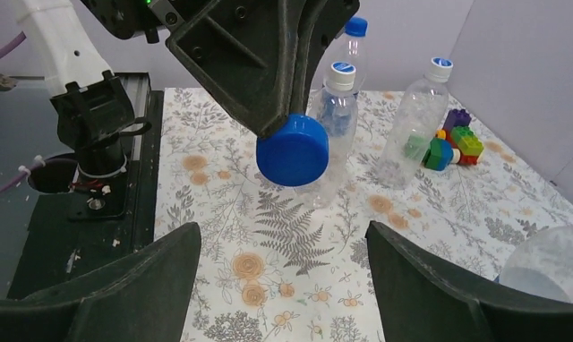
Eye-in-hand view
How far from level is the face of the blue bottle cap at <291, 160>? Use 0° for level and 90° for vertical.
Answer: 87 deg
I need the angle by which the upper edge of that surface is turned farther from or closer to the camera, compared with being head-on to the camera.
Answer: 34 deg closer
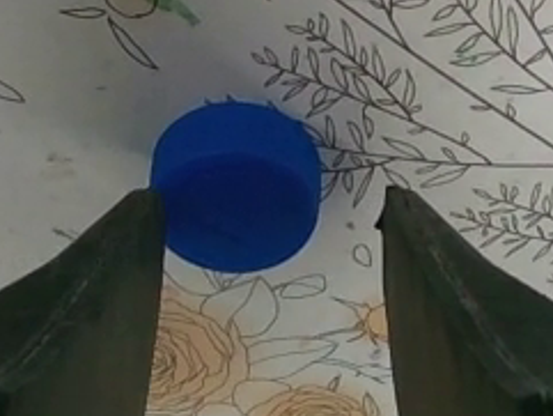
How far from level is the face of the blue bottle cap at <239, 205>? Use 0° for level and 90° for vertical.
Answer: 2 deg
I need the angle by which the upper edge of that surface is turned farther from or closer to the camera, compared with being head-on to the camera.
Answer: 40 deg closer
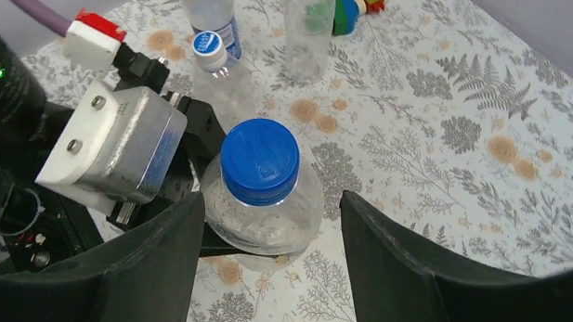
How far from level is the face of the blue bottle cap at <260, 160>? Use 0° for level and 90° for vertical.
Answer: 7 deg
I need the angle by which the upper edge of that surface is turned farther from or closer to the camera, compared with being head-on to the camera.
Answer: 18 deg farther
